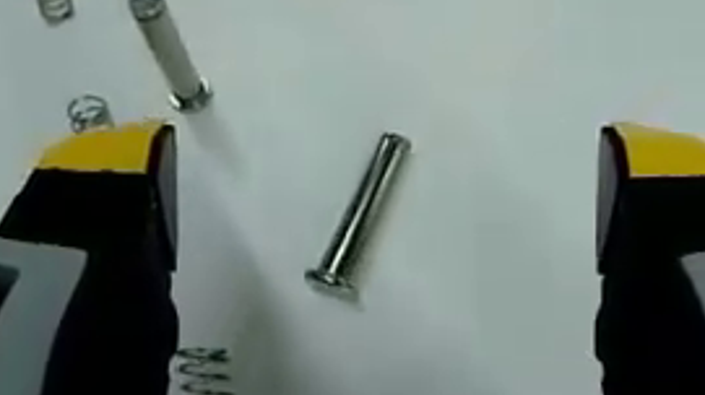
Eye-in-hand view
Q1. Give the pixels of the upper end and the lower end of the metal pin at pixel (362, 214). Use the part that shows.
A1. (397, 135) and (325, 291)

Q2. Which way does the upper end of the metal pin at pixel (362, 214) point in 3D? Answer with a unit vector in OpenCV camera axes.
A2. [0.39, -0.88, 0.27]

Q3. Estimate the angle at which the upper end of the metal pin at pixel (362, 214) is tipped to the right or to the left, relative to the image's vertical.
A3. 25 deg right.

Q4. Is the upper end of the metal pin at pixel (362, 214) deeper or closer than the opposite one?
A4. Deeper.

